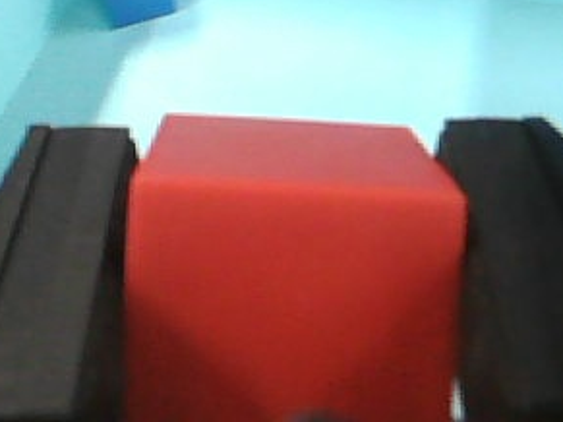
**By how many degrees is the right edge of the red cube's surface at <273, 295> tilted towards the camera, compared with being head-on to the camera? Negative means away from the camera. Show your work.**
Normal (right, down, forward): (0.04, 0.48, -0.88)
Result: -3

